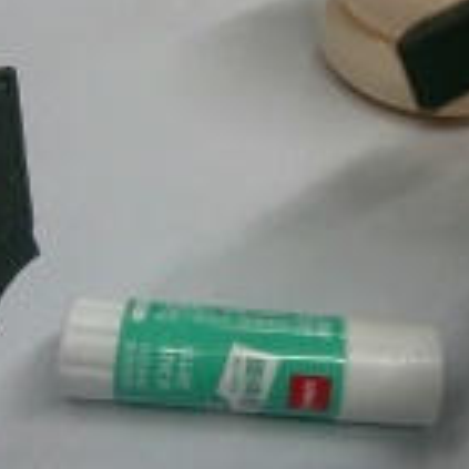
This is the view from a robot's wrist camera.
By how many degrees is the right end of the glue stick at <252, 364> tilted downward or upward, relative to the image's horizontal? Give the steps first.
Ends: right <444, 380>; left <57, 346>
Result: 5 deg downward
